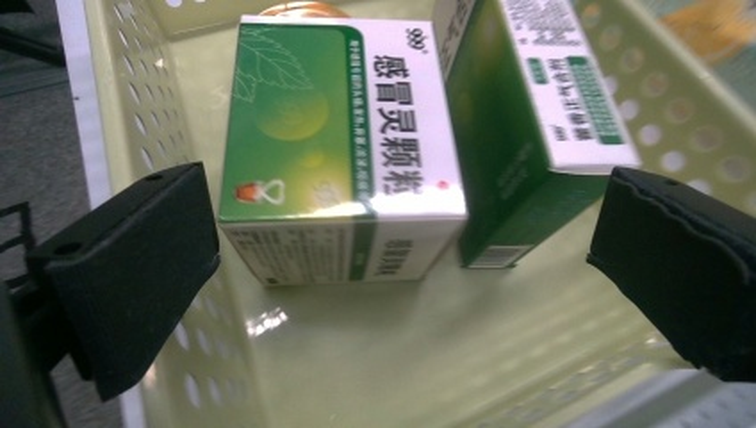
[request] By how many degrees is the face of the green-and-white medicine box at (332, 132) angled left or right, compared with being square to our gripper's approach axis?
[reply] 7 degrees right
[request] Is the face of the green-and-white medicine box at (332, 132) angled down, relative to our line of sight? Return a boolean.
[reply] false
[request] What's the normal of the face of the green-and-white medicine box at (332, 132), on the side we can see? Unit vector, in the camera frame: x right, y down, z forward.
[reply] (0.09, -0.41, -0.91)
